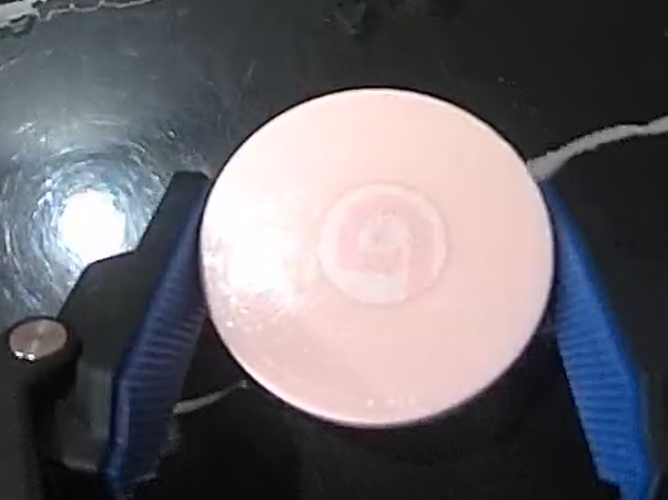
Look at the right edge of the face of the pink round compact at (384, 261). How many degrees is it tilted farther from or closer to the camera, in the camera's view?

0°

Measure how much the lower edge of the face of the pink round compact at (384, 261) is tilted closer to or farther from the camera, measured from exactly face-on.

Closer by 14°

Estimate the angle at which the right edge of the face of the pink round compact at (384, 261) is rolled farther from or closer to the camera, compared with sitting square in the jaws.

Closer by 1°

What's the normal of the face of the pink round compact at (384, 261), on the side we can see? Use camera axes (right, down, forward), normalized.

x=-0.06, y=-0.26, z=-0.96

